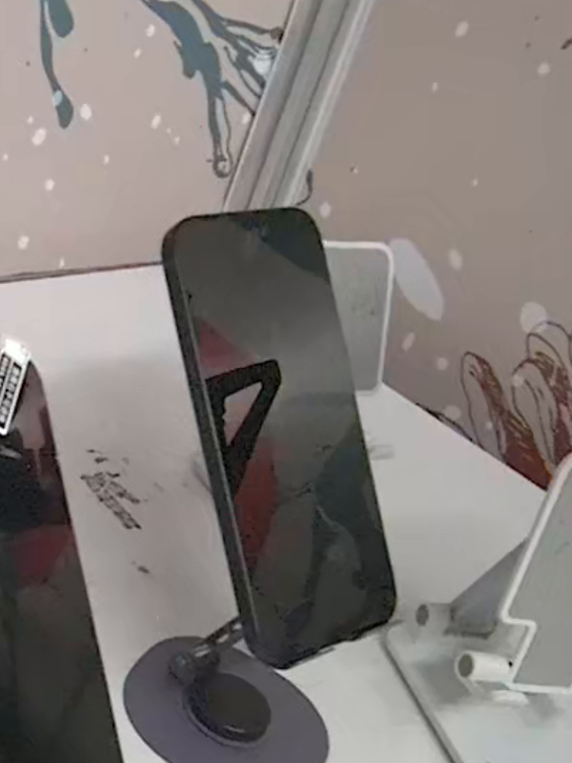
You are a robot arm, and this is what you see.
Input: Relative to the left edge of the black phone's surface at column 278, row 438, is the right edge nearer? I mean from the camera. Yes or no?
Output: No.
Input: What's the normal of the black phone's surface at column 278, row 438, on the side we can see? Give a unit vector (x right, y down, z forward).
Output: (0.70, -0.24, -0.67)
